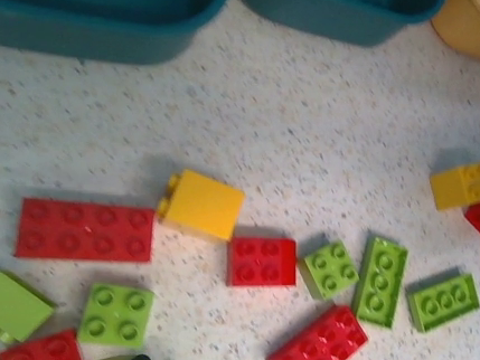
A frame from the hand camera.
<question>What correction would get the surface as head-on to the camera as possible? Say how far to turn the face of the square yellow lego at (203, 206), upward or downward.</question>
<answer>Turn it down by 9 deg</answer>
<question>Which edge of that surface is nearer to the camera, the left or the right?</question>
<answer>Left</answer>
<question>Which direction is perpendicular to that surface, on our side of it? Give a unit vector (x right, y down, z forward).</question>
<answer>[0.24, -0.21, -0.95]</answer>
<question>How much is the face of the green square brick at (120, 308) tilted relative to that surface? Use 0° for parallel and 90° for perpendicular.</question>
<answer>1 deg</answer>
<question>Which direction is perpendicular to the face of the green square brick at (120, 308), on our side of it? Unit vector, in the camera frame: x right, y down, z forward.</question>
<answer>[0.26, -0.23, -0.94]</answer>
